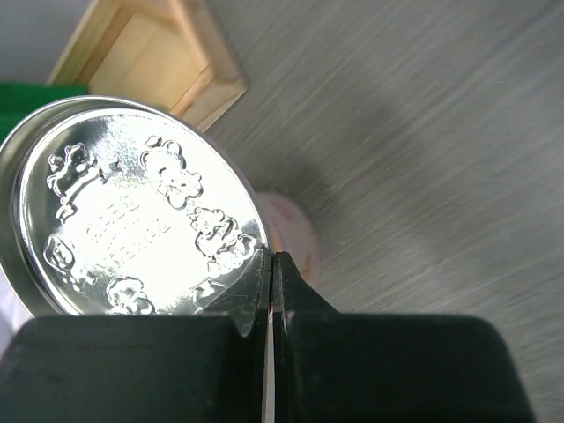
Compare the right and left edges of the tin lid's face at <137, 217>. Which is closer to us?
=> the right edge
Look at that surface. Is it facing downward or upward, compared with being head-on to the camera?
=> down
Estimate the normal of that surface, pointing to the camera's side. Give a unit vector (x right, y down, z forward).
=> x=-0.24, y=0.26, z=-0.93
